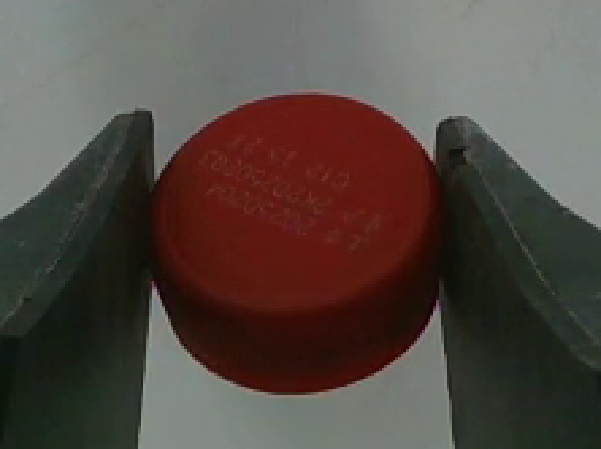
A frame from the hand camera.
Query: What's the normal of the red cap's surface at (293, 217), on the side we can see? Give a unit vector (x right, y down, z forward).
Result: x=-0.05, y=-0.48, z=-0.88
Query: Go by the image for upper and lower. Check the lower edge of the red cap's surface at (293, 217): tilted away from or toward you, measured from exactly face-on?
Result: Toward me
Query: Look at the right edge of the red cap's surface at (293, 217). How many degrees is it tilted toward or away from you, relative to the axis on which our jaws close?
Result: 2 deg toward me
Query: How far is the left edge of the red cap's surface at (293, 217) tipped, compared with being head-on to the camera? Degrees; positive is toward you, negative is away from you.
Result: -4
